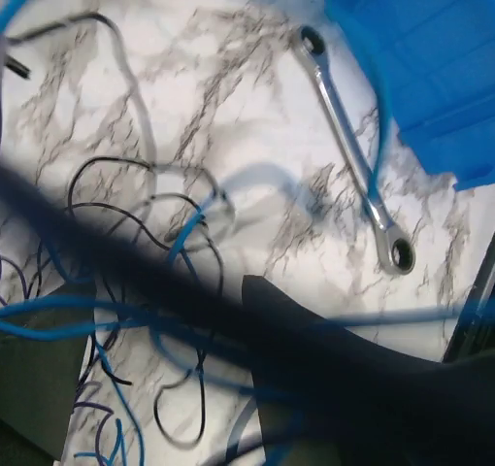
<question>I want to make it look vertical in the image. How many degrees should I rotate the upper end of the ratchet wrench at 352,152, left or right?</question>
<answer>turn it right by 23 deg</answer>
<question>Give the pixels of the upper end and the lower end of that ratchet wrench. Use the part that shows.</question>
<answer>299,27 and 403,275</answer>
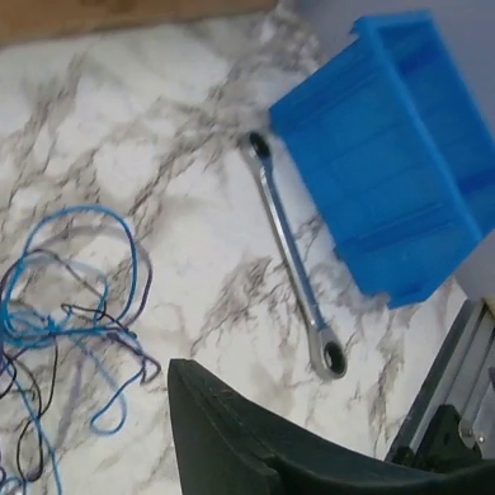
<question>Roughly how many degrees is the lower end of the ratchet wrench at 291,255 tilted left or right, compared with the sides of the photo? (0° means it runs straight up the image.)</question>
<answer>right by 19 deg</answer>
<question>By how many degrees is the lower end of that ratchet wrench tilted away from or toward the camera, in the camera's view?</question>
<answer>toward the camera by 8 deg</answer>
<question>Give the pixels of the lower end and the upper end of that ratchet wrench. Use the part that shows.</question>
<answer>334,379 and 249,133</answer>
